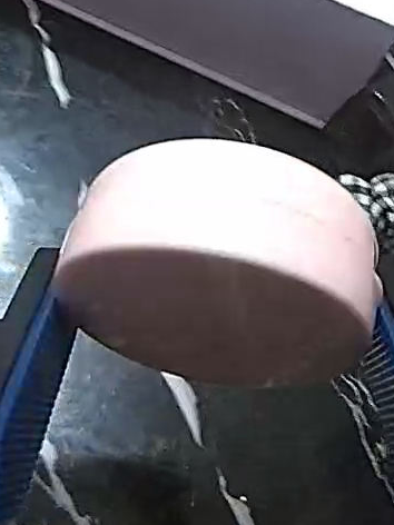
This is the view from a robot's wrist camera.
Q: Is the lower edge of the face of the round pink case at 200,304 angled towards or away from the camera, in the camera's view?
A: Away.
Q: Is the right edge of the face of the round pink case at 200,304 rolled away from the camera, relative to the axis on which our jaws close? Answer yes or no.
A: No.
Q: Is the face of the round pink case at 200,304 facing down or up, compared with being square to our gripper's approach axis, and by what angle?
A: Down by 29 deg.
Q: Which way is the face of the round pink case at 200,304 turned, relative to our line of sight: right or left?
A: Left.
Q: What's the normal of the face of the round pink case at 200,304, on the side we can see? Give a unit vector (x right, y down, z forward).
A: [-0.20, 0.84, -0.51]
